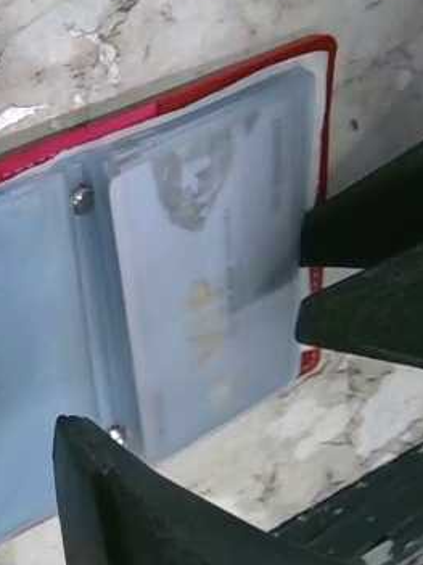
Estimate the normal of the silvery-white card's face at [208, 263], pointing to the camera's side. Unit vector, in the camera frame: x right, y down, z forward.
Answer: [0.68, 0.36, -0.64]
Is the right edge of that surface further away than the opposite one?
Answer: yes
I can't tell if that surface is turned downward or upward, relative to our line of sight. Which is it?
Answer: down
